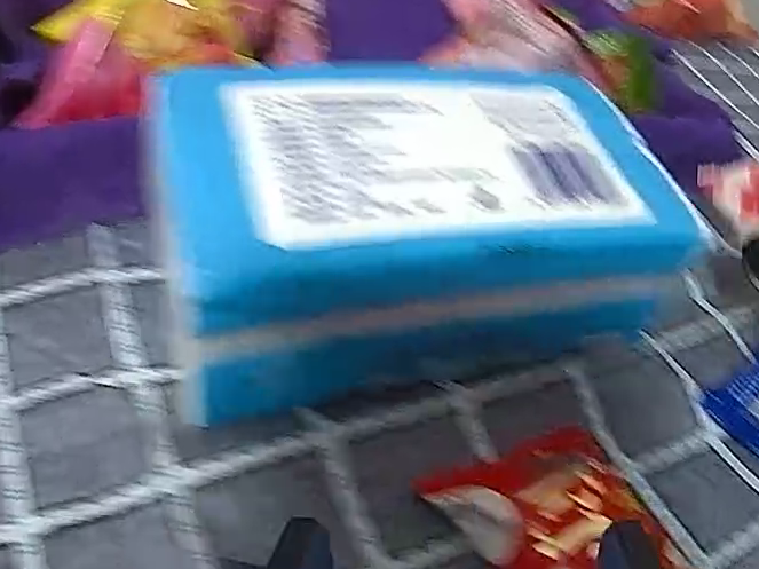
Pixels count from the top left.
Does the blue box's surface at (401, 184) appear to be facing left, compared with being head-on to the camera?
no
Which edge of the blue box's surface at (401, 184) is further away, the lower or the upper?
upper
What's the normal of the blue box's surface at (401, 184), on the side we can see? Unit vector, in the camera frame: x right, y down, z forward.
x=0.21, y=-0.63, z=-0.75
